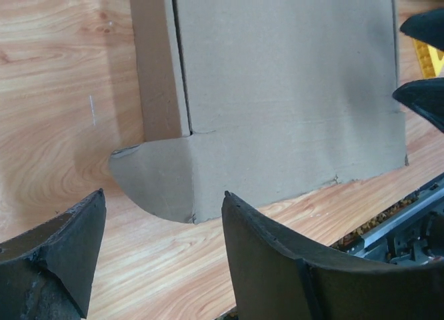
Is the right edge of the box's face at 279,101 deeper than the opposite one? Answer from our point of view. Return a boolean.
true
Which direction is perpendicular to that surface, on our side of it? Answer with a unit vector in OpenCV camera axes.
(0.61, 0.02, -0.80)
